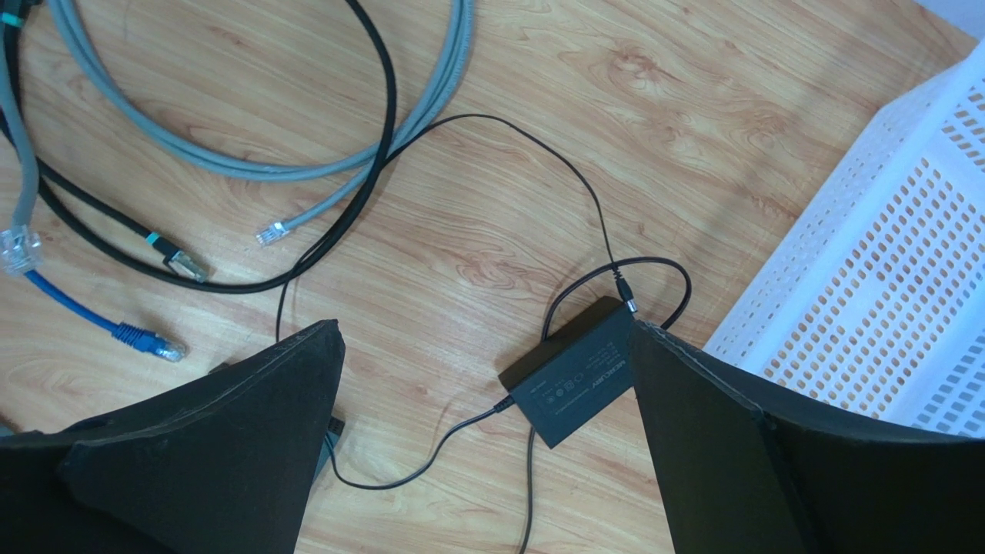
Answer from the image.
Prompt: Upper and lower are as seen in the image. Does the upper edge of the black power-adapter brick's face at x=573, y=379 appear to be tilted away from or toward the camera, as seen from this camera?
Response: toward

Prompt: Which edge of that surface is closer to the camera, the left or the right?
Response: left

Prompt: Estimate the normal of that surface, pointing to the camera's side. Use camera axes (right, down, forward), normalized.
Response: [0.22, 0.11, -0.97]

